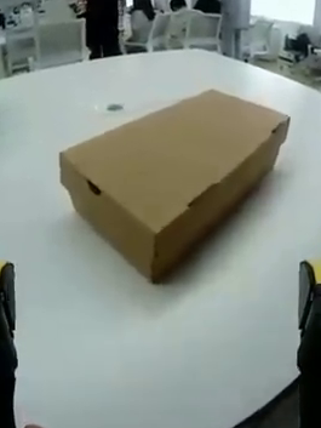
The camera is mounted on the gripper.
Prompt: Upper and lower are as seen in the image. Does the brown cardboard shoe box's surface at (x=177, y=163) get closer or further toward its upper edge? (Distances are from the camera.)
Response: Further.

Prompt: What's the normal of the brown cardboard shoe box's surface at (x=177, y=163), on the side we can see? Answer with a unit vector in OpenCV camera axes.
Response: [0.02, -0.67, -0.74]

